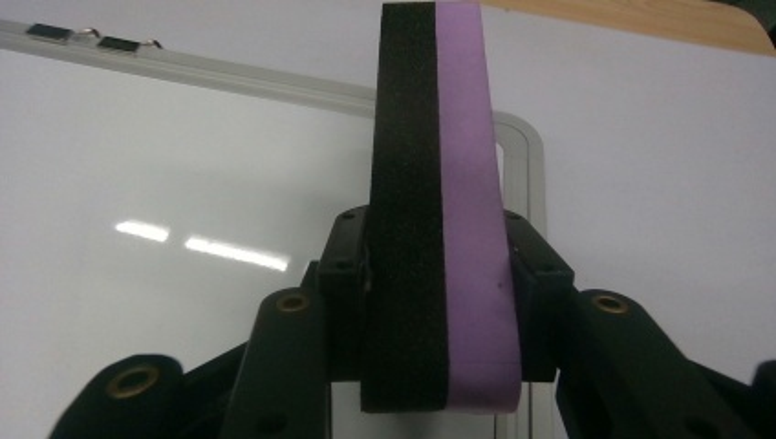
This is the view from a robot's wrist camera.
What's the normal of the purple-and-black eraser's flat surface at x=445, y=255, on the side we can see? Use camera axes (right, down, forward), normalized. x=0.02, y=-0.47, z=-0.88
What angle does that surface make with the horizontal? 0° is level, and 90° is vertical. 6°.
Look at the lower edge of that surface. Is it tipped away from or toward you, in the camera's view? Toward.
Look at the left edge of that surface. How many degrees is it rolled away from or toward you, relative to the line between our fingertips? 0°.
